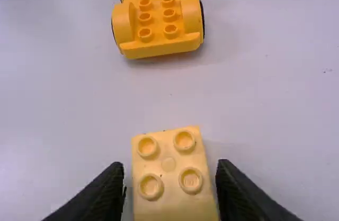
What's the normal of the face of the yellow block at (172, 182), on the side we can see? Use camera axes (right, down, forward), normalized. x=-0.12, y=-0.45, z=-0.88
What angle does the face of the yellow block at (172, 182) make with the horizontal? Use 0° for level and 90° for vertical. 1 degree
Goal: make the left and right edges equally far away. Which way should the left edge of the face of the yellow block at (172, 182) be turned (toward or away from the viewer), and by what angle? turn it toward the viewer by 6 degrees
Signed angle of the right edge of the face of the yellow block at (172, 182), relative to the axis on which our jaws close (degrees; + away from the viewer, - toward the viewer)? -6
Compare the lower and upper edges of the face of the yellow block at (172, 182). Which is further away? upper
